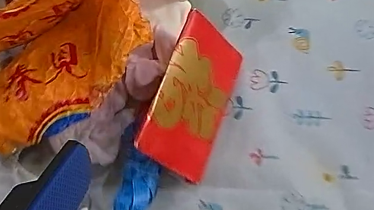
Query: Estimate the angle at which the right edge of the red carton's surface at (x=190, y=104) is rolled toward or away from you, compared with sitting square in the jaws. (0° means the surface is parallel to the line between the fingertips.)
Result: Away by 50°
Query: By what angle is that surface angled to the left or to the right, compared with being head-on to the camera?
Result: Right by 43°
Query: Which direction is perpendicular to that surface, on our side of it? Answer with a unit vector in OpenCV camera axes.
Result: [0.67, 0.03, -0.74]
